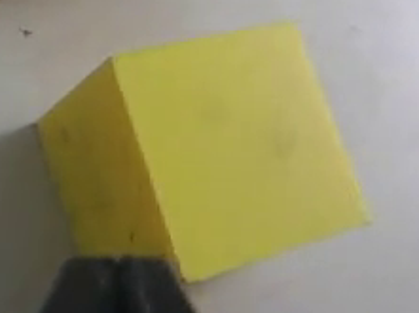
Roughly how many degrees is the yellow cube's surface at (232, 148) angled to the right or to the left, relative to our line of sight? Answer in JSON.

{"direction": "right", "degrees": 32}

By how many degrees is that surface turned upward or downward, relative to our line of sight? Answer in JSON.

{"direction": "up", "degrees": 18}

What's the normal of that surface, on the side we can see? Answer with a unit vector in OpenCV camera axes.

(0.49, -0.26, -0.84)

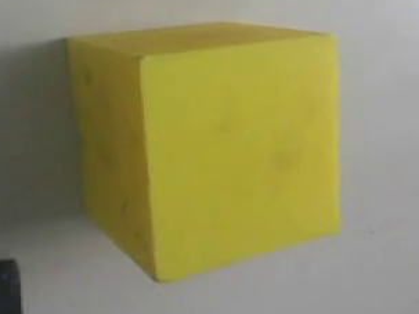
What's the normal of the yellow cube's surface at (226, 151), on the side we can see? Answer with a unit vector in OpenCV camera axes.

(0.48, 0.22, -0.85)

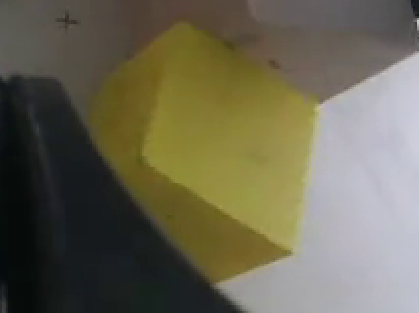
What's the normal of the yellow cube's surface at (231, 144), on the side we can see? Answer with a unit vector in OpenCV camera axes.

(0.56, -0.32, -0.76)

